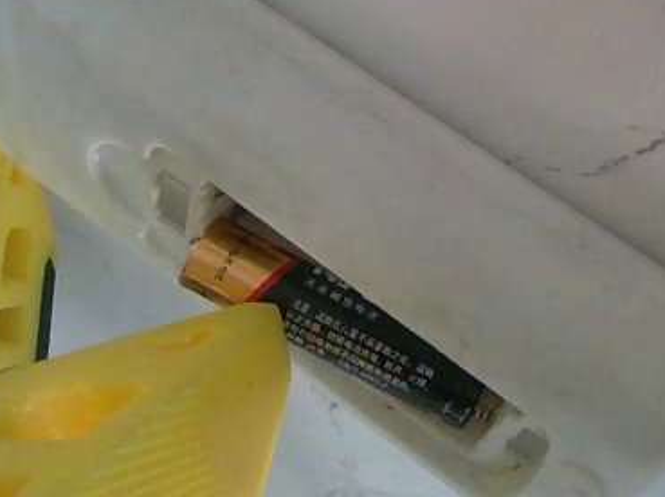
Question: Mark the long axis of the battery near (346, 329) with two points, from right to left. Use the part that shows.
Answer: (493, 419) and (198, 237)

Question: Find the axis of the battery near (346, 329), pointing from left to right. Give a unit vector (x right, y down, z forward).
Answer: [0.83, 0.53, -0.16]

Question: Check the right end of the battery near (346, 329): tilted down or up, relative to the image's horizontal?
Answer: Down.

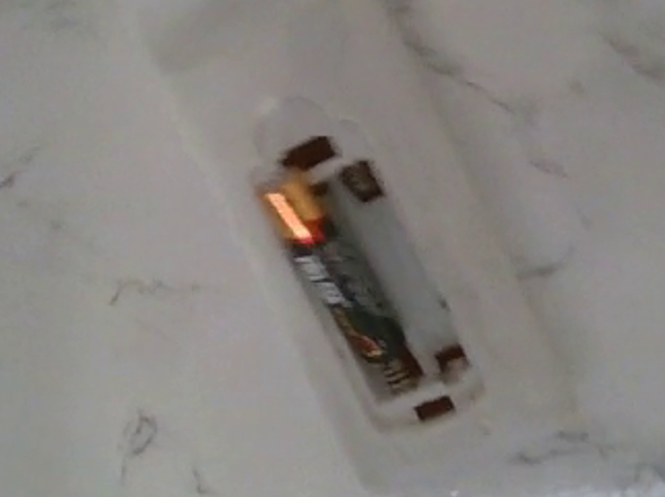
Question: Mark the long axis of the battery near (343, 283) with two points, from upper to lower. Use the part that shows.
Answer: (275, 178) and (412, 390)

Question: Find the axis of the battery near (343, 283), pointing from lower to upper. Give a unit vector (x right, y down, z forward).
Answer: [-0.53, -0.83, -0.16]

